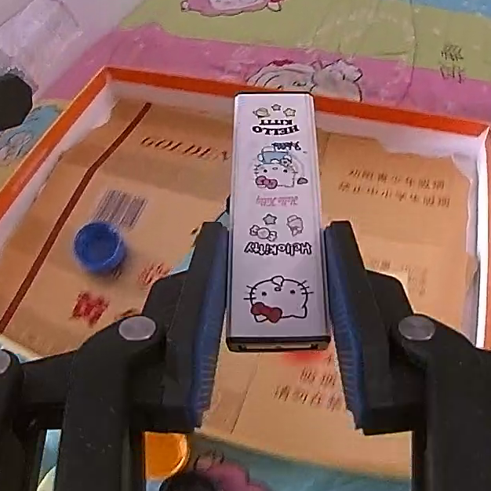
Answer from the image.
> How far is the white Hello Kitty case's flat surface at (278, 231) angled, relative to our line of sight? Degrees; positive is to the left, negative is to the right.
0
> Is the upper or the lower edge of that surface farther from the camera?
upper
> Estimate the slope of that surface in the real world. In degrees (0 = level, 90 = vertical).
10 deg
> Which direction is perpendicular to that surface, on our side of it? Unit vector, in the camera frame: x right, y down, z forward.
x=-0.06, y=-0.41, z=-0.91
